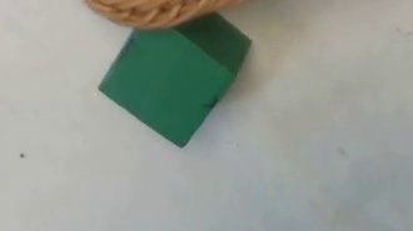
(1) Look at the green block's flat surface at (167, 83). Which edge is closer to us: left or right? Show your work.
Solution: Normal (right, down, forward): (-0.20, 0.41, -0.89)
Result: the right edge
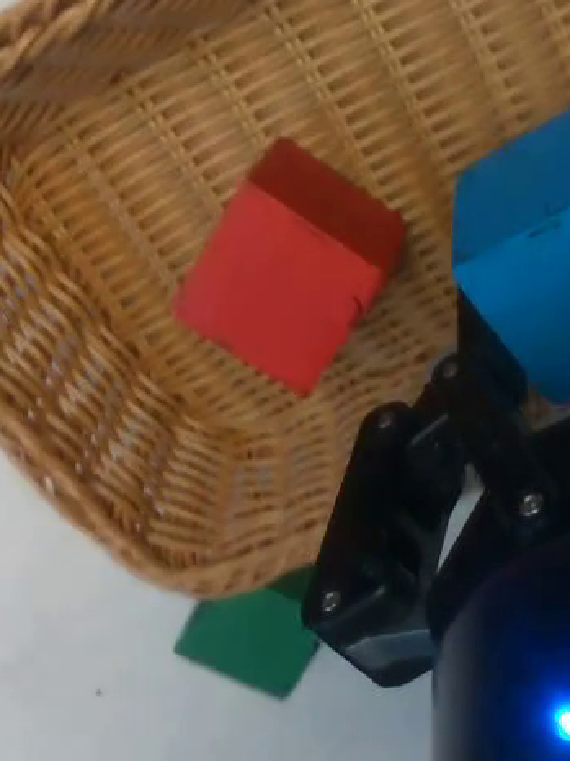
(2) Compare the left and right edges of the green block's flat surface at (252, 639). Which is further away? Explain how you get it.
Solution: Normal (right, down, forward): (-0.20, 0.47, -0.86)
Result: the left edge
